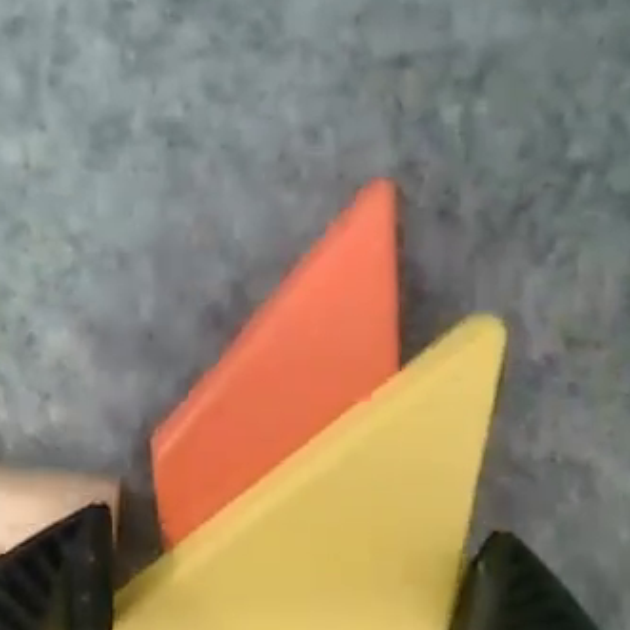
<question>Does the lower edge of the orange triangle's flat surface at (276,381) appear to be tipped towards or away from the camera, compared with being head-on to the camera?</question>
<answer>away</answer>
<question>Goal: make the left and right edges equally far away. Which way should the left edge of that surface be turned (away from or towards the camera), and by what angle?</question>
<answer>turn it 5 degrees away from the camera</answer>
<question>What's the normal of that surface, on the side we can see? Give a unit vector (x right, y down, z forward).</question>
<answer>[0.12, 0.10, -0.99]</answer>
